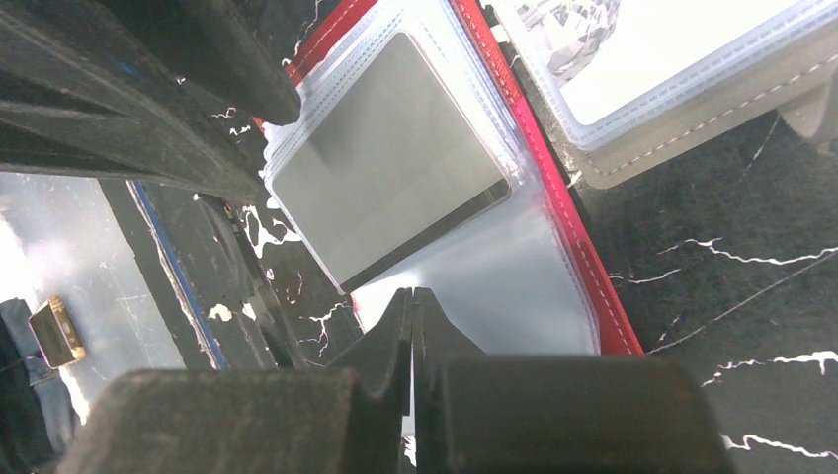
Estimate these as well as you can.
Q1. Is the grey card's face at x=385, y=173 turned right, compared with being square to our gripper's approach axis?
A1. No.

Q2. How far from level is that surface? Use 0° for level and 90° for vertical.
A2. 6°.

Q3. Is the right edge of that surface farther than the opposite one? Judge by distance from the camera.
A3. No.

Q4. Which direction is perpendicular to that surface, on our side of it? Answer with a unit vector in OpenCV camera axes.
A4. (-0.50, 0.36, -0.79)

